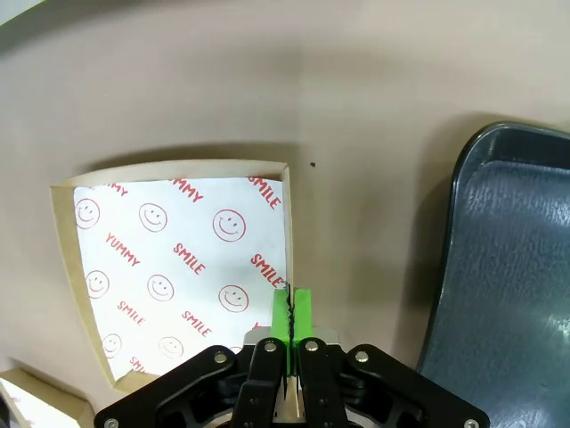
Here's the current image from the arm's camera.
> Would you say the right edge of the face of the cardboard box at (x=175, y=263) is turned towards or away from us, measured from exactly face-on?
Towards us
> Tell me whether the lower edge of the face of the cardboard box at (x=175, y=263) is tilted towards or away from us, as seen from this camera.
Away from us
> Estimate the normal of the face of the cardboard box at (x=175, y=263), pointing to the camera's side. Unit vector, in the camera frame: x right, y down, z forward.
[-0.09, 0.25, -0.96]
